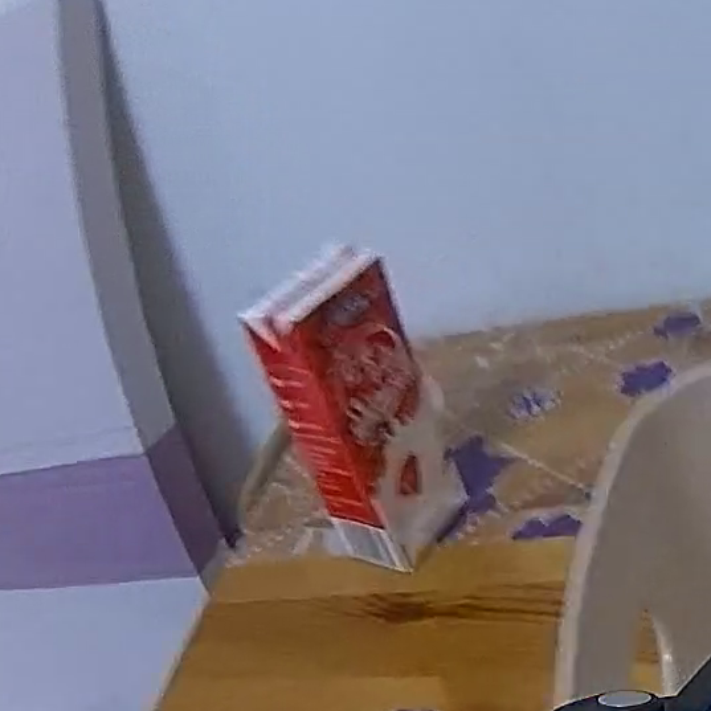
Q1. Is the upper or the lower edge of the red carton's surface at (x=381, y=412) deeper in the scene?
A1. The lower edge.

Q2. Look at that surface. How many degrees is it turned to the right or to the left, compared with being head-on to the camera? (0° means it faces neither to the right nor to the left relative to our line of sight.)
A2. To the right by 45 degrees.

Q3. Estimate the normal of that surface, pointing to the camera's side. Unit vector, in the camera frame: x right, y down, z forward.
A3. x=0.67, y=0.09, z=-0.73

